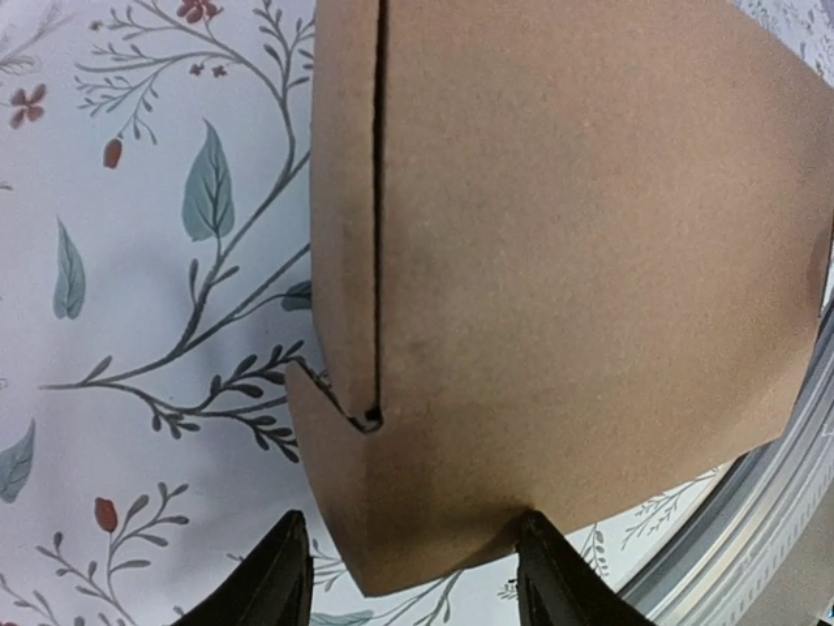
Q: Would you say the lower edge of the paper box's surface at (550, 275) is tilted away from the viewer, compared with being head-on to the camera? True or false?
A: true
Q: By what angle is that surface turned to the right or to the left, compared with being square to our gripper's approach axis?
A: right by 20°
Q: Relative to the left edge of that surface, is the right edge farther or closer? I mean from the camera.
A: farther
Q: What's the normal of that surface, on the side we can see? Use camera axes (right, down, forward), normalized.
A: x=0.34, y=0.28, z=-0.90
